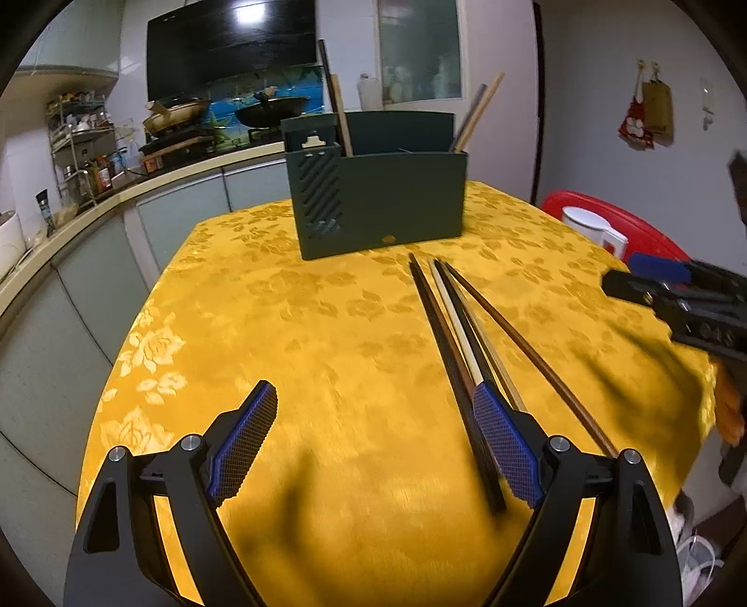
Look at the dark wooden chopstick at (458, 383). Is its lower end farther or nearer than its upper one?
nearer
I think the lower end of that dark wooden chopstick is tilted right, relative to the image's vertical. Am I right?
yes
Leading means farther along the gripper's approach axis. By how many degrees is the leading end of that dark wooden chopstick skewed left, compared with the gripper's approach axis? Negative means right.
5
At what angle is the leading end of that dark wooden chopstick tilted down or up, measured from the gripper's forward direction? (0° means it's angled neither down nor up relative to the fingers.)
up by 23°
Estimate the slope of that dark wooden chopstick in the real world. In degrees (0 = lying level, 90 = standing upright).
0°
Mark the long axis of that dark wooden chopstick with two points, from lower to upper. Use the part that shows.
(497, 513) and (409, 255)
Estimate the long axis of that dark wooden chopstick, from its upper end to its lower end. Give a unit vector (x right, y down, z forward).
(0.08, 0.60, -0.80)
